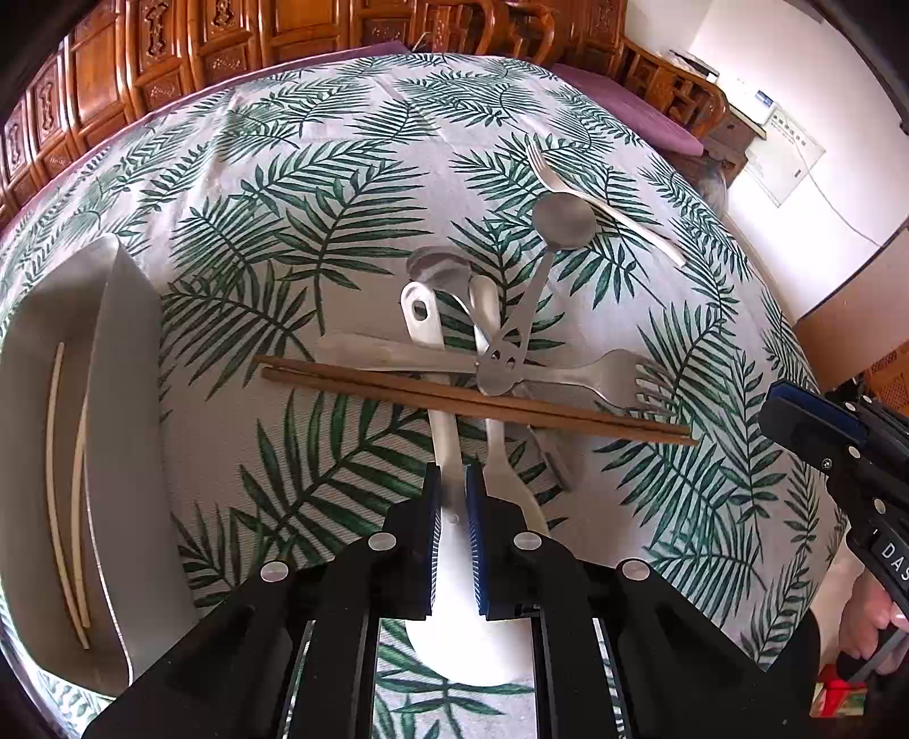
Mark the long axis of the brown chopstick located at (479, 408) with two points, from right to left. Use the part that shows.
(696, 439) and (262, 371)
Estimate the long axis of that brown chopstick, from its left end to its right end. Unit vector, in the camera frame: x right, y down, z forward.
x=0.99, y=0.16, z=0.01
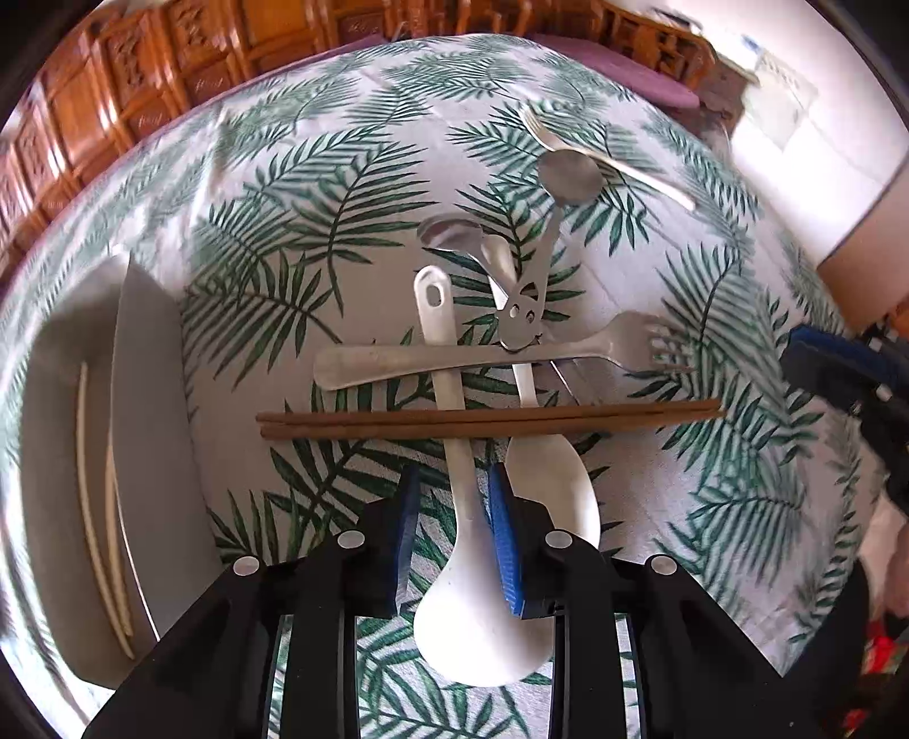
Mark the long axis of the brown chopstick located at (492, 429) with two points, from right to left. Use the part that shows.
(722, 413) and (260, 431)
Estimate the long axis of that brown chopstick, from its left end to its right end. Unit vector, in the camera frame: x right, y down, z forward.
x=1.00, y=-0.03, z=-0.01
